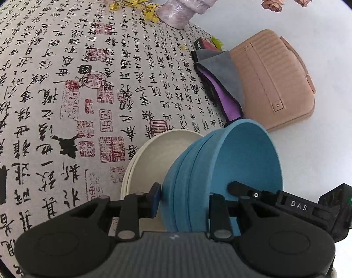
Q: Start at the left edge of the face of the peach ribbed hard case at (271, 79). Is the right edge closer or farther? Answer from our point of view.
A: closer
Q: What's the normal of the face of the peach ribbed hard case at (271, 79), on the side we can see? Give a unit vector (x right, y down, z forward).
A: x=-0.75, y=-0.05, z=-0.66
